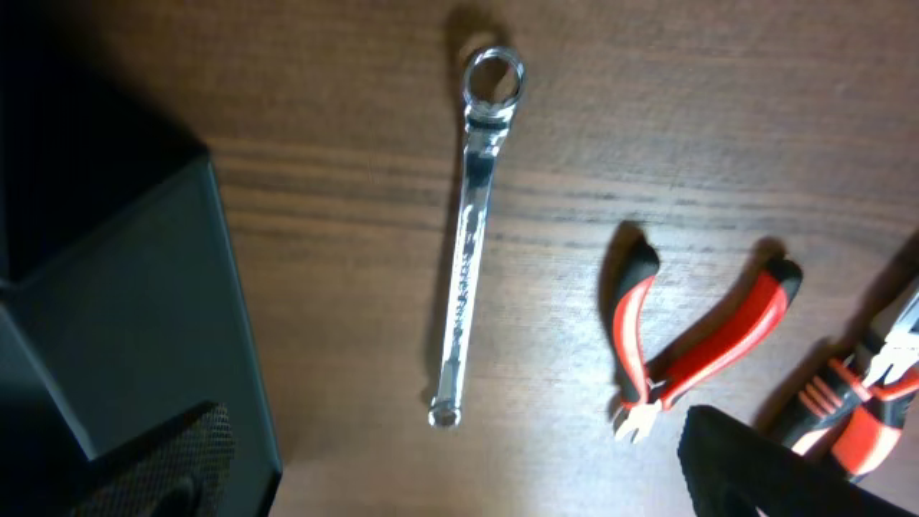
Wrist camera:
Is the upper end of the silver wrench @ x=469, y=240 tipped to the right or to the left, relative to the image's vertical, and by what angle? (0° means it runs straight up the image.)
right by 8 degrees
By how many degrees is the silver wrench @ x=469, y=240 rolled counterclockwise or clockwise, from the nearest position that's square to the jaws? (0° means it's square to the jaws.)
CW by 6 degrees
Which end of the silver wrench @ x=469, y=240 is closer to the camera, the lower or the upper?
upper
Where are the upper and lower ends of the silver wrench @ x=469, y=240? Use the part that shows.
x=496, y=46 and x=443, y=428
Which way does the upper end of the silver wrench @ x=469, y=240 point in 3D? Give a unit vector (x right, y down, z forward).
[0.11, -0.85, -0.52]
